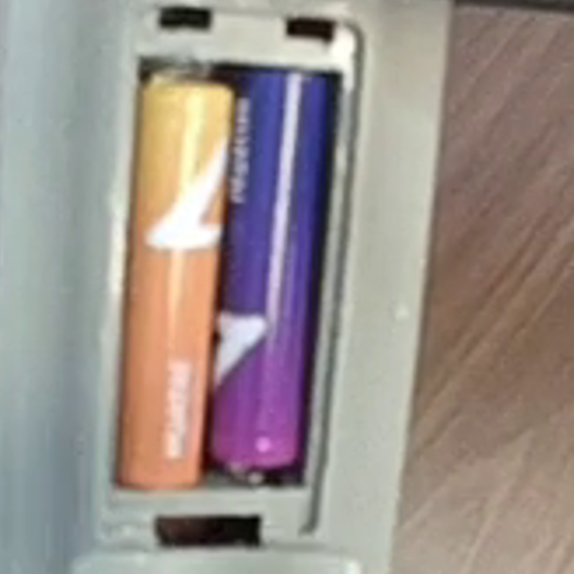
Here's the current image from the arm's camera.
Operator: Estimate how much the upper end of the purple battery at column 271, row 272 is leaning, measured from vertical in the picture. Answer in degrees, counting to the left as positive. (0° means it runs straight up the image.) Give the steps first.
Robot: Ends: upper column 287, row 70; lower column 253, row 474
Result: -5
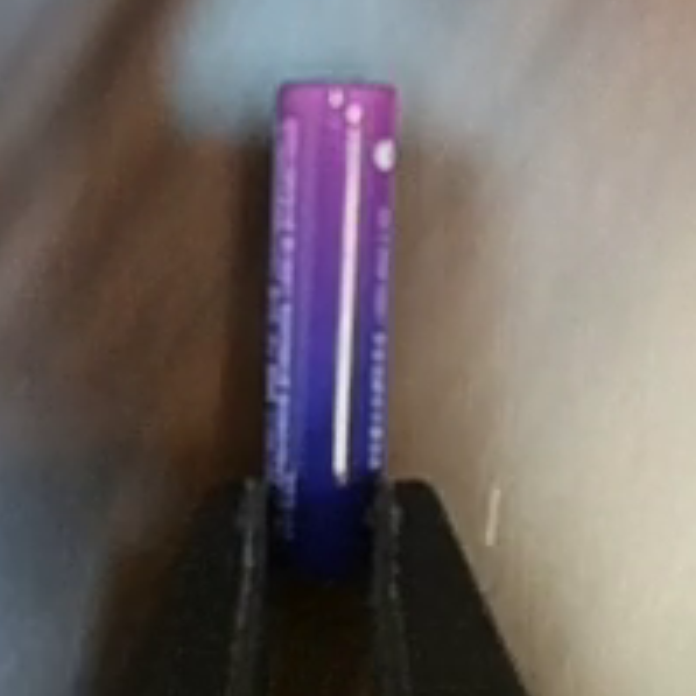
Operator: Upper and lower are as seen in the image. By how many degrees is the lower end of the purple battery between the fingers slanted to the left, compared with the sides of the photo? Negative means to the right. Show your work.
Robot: Ends: lower column 321, row 575; upper column 334, row 82
Result: 2
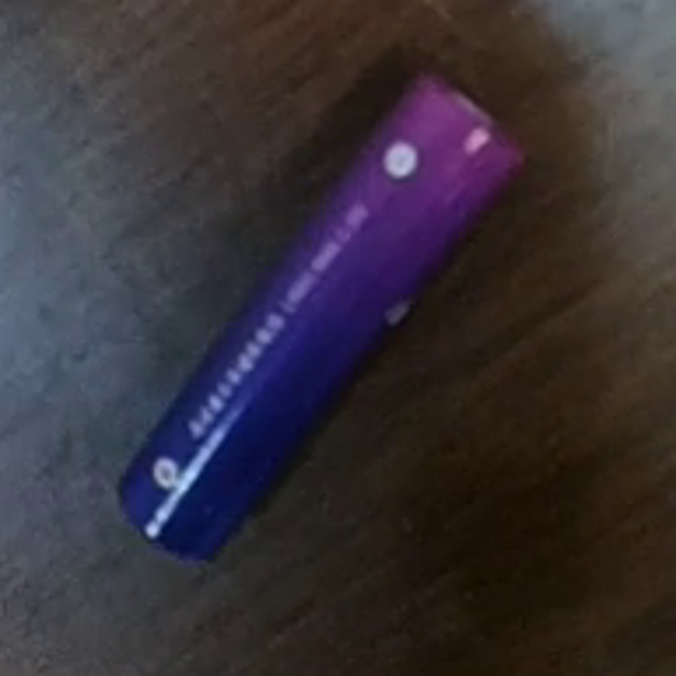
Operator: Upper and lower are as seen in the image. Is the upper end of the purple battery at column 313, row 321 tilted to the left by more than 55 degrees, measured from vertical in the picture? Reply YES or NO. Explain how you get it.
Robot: Ends: upper column 483, row 111; lower column 154, row 541
Result: NO
